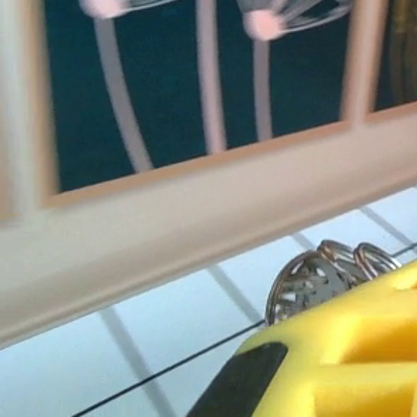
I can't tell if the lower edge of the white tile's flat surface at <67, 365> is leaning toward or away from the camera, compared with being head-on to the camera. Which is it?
Toward the camera
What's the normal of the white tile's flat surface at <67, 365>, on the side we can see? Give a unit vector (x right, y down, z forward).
x=-0.02, y=-0.82, z=-0.57
